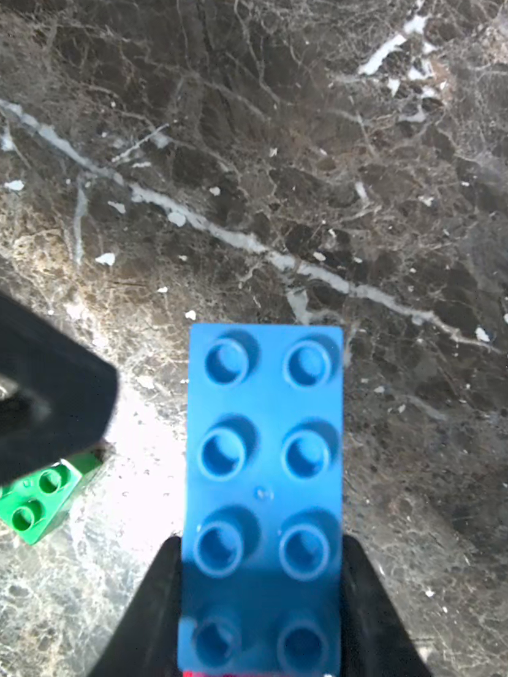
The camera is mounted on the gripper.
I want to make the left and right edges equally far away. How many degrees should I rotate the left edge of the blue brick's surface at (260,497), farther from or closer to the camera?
turn it 3 degrees closer to the camera
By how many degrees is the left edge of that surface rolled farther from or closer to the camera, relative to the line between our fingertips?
3 degrees farther
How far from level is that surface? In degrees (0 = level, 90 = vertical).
2 degrees
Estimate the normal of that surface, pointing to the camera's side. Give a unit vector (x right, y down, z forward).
[-0.07, -0.07, -1.00]
